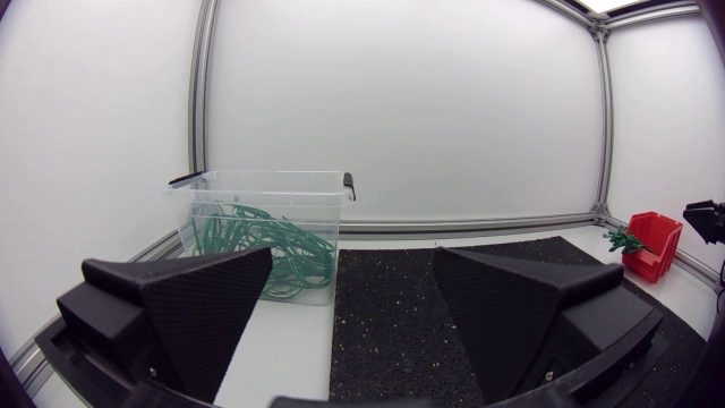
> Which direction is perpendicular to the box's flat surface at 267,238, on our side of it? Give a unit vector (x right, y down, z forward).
x=0.03, y=0.38, z=-0.92
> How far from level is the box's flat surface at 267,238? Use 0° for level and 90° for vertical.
83 degrees
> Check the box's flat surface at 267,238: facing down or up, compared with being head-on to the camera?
Down
